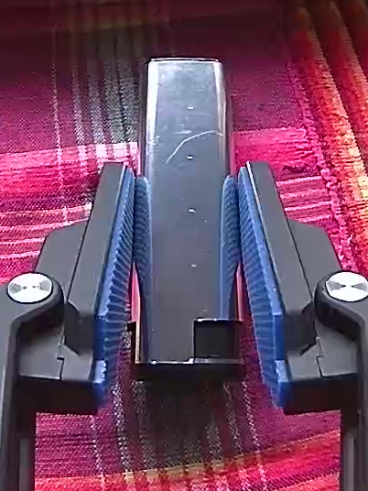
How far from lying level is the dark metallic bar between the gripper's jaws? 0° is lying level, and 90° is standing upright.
2°
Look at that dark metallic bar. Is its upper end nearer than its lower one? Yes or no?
no
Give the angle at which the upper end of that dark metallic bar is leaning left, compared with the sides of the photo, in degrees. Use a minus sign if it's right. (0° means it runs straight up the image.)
1
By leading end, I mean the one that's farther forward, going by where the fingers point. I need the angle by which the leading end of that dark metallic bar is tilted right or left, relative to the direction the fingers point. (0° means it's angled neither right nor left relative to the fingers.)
0°
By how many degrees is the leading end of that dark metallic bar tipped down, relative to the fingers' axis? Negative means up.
-34
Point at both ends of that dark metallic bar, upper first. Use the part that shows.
column 182, row 58 and column 187, row 379
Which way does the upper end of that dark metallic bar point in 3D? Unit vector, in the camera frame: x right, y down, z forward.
x=-0.01, y=-0.94, z=0.33
